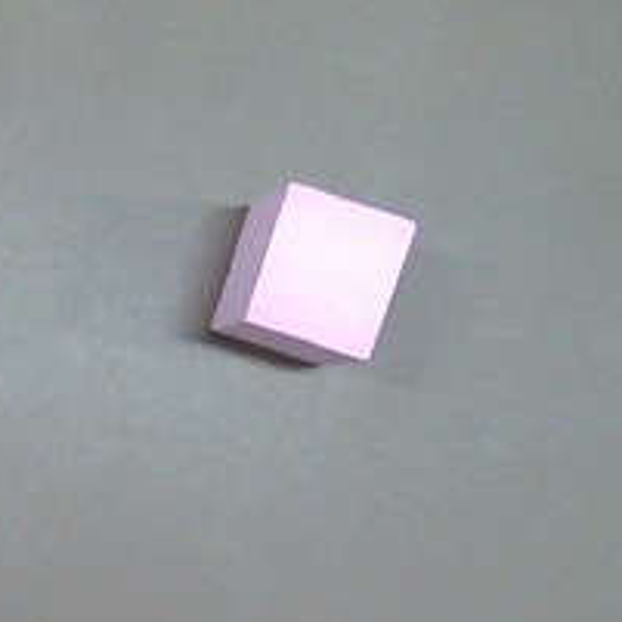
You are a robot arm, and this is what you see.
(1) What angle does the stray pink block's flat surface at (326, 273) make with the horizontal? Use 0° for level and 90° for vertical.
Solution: 1 degree
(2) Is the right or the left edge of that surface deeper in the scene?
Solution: right
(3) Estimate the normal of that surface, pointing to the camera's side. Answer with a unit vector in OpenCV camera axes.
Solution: (0.32, -0.05, -0.95)
